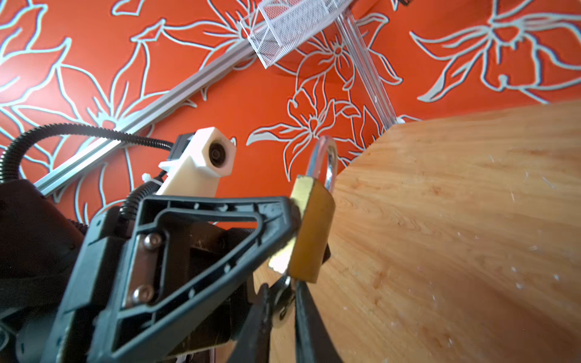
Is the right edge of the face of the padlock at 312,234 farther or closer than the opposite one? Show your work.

Normal (right, down, forward): x=0.74, y=0.06, z=-0.67
Result: Farther

